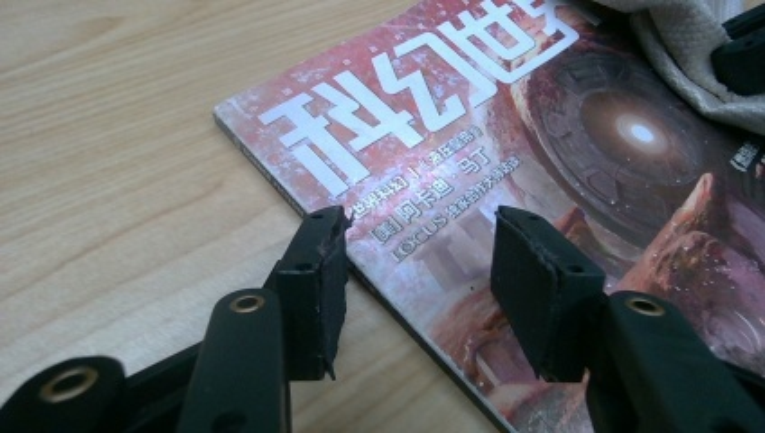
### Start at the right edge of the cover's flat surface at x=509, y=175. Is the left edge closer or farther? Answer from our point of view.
Closer

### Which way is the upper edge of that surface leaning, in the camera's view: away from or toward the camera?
Away

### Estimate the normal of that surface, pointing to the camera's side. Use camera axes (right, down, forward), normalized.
(0.12, -0.50, -0.86)

